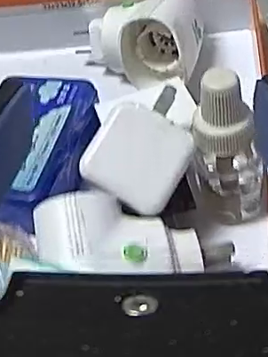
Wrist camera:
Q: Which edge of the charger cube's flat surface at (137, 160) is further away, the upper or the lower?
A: the upper edge
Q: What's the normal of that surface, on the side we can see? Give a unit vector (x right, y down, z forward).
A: [0.02, -0.20, -0.98]
